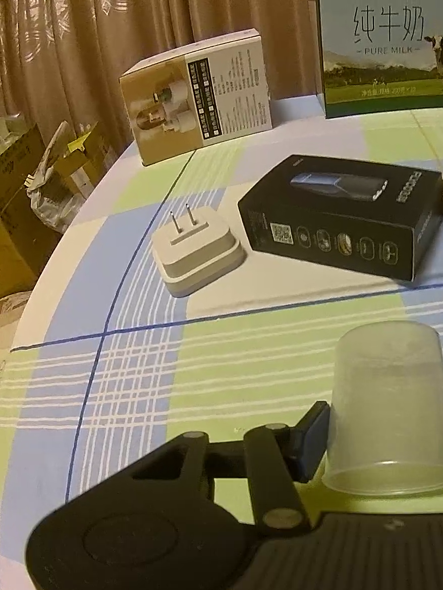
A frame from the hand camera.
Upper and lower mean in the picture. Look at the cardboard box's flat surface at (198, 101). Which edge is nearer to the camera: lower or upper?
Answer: upper
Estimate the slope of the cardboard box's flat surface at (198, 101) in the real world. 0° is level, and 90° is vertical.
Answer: 90 deg
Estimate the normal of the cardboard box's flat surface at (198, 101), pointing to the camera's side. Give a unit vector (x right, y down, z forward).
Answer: [0.07, 0.67, -0.74]
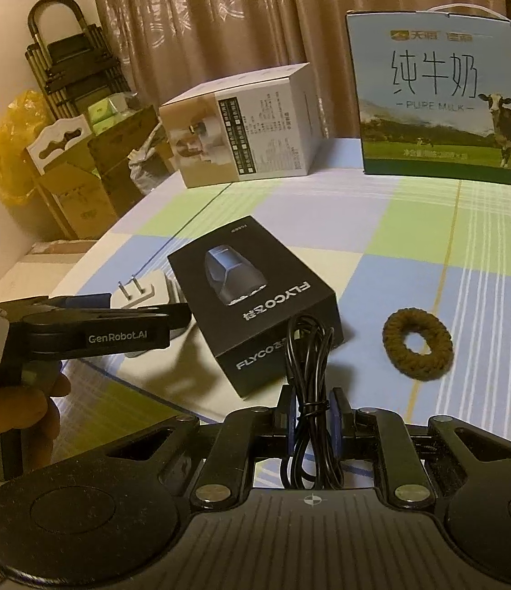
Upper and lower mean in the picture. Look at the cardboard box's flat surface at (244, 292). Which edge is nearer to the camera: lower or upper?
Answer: lower
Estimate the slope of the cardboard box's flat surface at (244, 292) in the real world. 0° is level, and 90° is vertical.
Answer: 0 deg
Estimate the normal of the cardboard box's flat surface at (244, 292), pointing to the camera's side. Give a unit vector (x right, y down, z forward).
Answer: [-0.27, -0.70, -0.66]
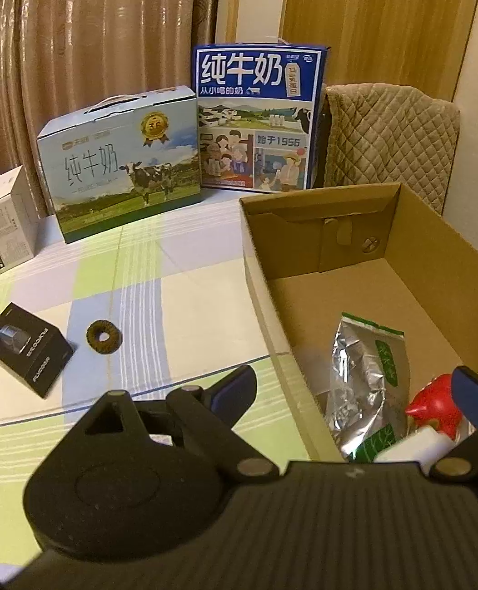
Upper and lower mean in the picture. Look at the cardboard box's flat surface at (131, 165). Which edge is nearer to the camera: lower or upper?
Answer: upper
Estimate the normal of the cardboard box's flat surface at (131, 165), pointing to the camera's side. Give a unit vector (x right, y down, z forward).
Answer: [0.35, 0.64, -0.68]
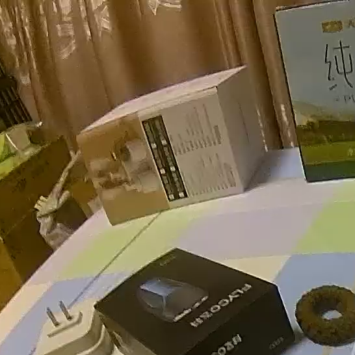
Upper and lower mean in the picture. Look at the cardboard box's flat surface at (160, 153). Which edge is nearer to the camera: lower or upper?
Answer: upper
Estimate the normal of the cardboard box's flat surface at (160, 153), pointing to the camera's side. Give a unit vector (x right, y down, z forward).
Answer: [-0.32, 0.38, -0.87]
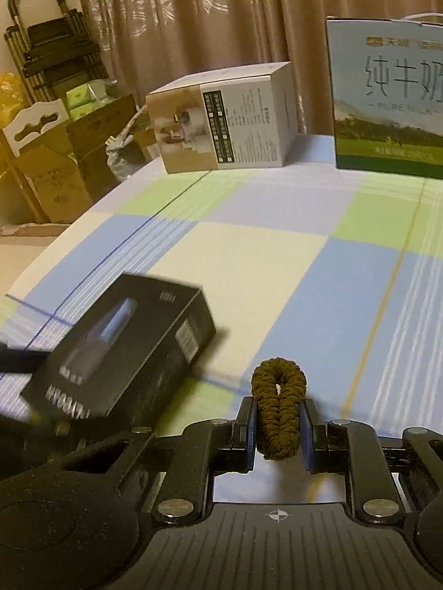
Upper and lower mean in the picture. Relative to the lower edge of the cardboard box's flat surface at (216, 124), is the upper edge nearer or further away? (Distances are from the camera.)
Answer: nearer
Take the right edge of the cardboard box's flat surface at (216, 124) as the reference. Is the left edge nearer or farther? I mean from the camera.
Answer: farther
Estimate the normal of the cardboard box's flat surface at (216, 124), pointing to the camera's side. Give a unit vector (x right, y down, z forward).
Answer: [-0.32, 0.70, -0.64]
